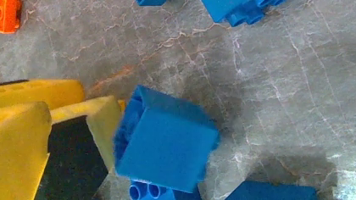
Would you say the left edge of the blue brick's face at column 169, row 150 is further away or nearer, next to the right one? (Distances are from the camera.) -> Nearer.
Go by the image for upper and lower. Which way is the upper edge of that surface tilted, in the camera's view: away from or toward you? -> Toward.
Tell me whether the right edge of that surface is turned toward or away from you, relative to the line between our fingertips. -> Away.
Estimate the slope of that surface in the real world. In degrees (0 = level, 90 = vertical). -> 52°.
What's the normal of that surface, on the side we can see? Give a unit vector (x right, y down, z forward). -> x=0.23, y=0.40, z=-0.89
